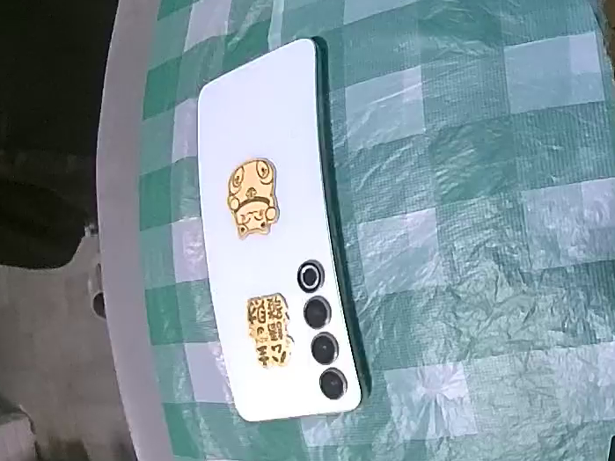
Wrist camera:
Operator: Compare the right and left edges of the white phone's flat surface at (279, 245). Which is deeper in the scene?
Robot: the left edge
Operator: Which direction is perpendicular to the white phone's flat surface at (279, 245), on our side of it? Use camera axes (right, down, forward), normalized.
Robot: [-0.55, -0.02, -0.84]
